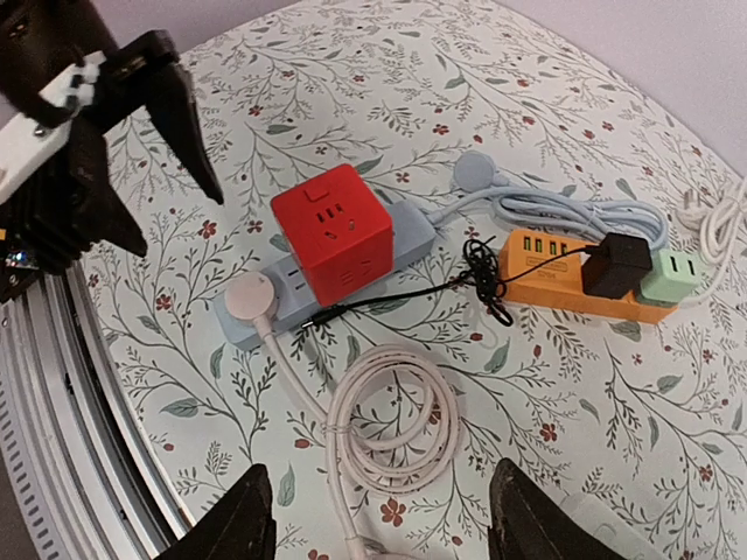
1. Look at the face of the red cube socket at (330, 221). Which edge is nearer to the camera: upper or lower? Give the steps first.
Normal (right, down, forward): x=-0.03, y=-0.43, z=-0.90
Result: lower
